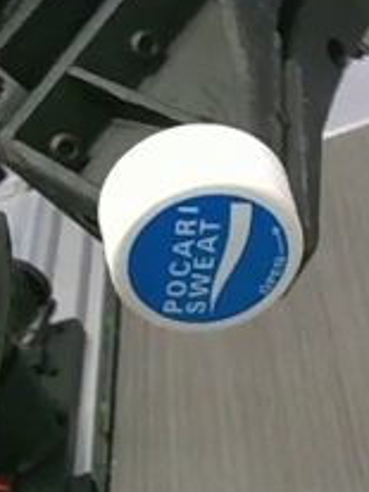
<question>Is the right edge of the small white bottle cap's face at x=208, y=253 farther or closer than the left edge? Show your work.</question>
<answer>Normal (right, down, forward): x=0.14, y=0.58, z=-0.80
Result: Farther.</answer>
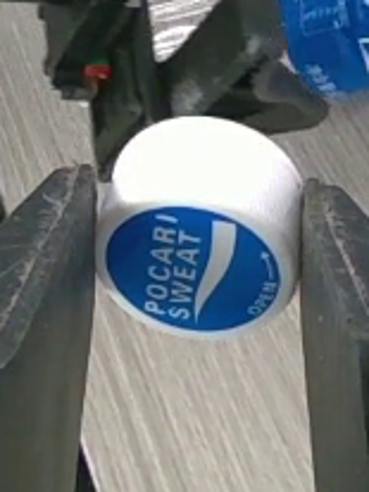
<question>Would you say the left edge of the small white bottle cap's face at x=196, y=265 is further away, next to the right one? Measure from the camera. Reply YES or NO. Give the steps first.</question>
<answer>Normal (right, down, forward): x=-0.15, y=0.50, z=-0.85
Result: YES</answer>
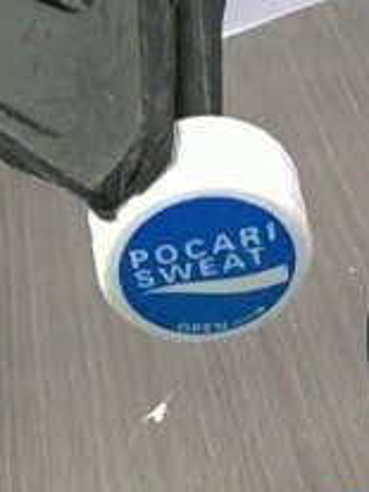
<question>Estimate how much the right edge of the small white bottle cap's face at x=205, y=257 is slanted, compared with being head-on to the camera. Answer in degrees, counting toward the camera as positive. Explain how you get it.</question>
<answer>Normal (right, down, forward): x=0.07, y=0.64, z=-0.76
Result: -7</answer>
